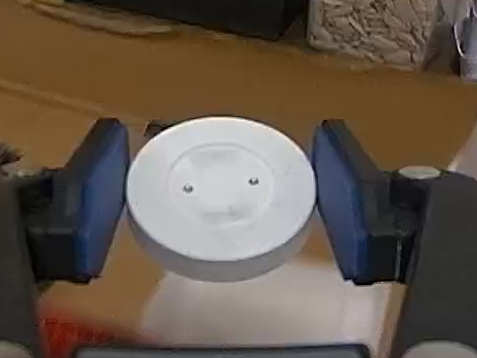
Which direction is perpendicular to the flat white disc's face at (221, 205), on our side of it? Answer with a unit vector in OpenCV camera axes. (0.03, -0.51, -0.86)
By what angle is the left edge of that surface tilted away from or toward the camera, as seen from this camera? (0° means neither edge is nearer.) Toward the camera by 1 deg
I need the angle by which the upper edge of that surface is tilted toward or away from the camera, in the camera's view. Away from the camera by 28 deg
